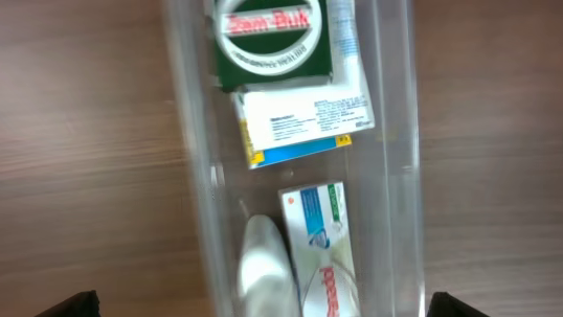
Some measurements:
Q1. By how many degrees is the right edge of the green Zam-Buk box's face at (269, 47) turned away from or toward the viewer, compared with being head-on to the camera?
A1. Toward by 3 deg

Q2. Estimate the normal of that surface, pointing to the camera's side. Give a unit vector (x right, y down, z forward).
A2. (-0.01, 0.06, -1.00)

